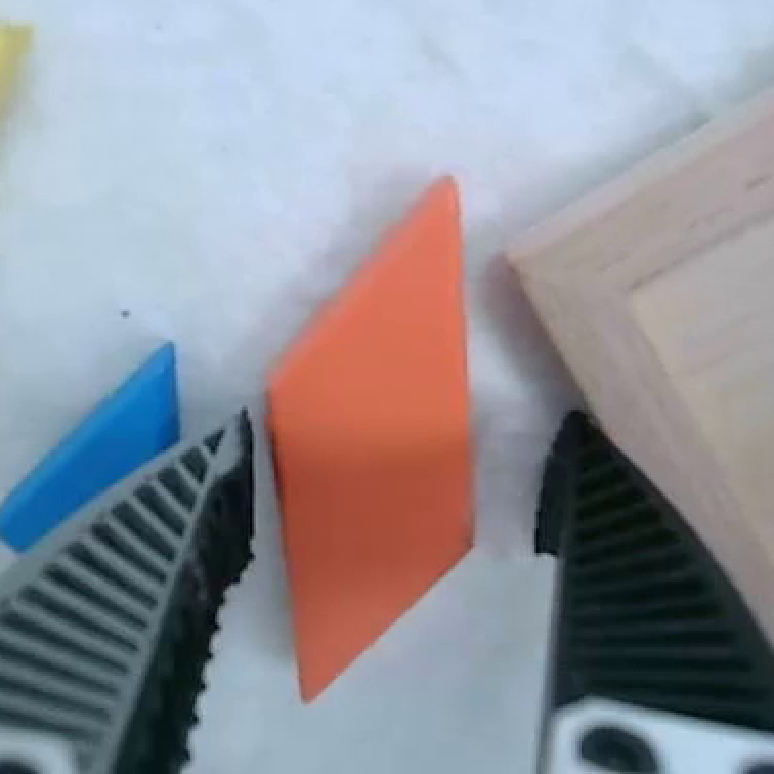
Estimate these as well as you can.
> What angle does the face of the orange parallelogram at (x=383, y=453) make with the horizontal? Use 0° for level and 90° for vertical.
10 degrees
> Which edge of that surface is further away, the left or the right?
right
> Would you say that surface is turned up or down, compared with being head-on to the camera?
down
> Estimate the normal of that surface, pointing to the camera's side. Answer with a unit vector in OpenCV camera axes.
(0.22, 0.39, -0.89)
